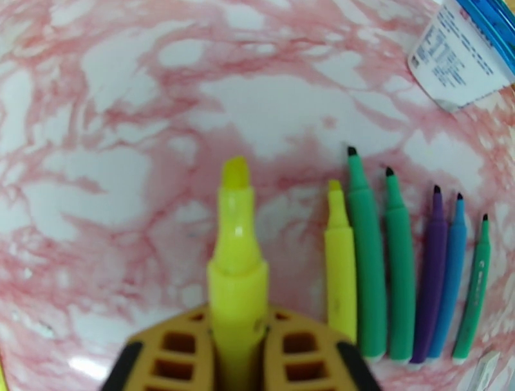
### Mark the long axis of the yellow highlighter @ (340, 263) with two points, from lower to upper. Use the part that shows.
(342, 345) and (332, 180)

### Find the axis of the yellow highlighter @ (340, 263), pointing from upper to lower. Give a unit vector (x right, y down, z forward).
x=0.05, y=0.96, z=-0.26

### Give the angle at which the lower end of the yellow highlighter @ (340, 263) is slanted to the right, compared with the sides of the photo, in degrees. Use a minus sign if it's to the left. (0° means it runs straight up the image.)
3

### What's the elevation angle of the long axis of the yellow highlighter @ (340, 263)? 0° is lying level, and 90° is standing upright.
4°

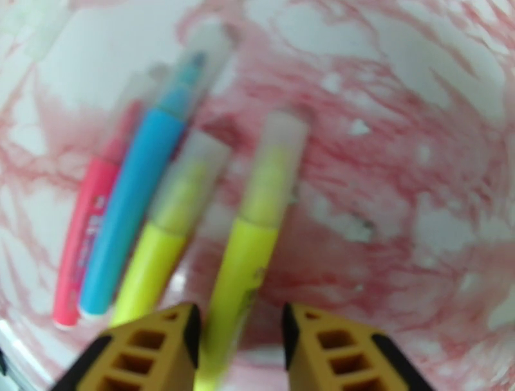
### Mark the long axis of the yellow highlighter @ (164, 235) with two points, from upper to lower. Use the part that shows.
(212, 137) and (124, 332)

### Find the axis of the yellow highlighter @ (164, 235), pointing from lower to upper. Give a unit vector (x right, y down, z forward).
x=0.45, y=-0.89, z=-0.02

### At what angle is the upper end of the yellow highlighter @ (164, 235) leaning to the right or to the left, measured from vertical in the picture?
24° right

